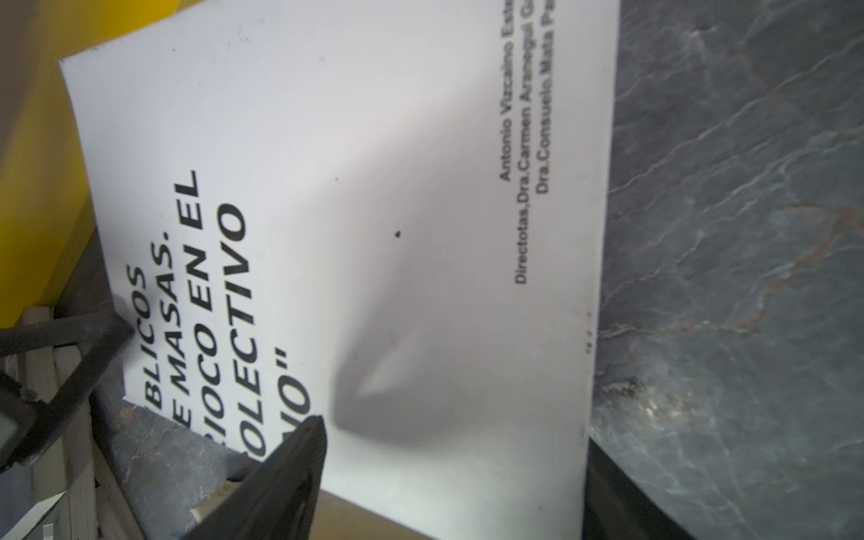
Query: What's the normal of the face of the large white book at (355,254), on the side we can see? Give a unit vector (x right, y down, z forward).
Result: x=-0.41, y=0.17, z=-0.90
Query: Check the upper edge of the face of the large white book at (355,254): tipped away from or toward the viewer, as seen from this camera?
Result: Toward.
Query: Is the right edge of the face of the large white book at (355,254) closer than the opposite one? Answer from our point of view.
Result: Yep.
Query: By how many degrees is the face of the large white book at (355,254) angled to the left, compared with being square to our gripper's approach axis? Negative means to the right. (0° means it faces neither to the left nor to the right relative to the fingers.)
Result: 25
